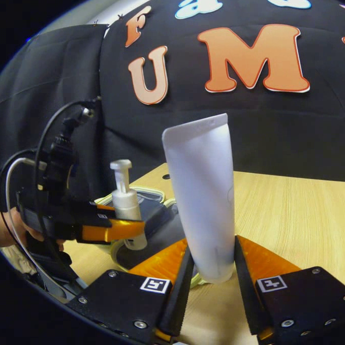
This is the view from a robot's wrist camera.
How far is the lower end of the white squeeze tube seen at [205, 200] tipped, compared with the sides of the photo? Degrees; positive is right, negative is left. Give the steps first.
Ends: lower [217, 283]; upper [196, 115]
Result: 7
